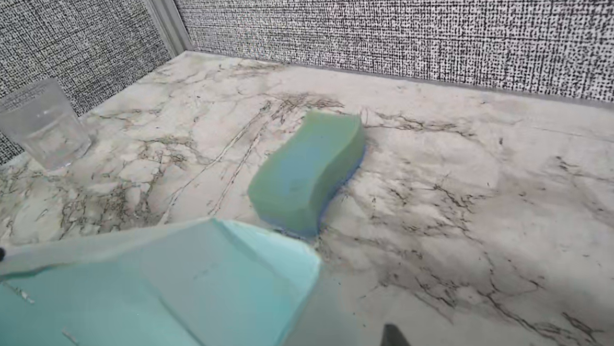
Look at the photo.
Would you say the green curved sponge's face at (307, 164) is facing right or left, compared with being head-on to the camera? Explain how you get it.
Normal (right, down, forward): x=-0.25, y=-0.72, z=-0.65
Result: left
